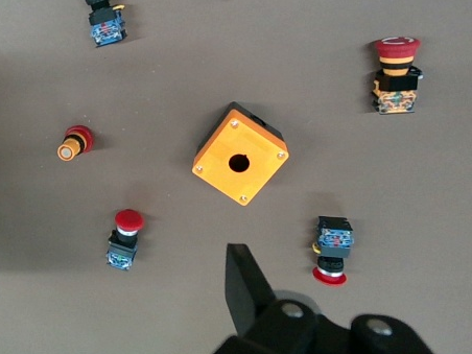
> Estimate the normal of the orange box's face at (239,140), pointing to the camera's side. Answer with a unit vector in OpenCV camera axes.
(0.00, 0.45, -0.90)
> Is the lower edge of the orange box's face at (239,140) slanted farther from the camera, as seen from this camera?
yes
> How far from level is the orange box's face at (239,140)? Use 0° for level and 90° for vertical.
0 degrees
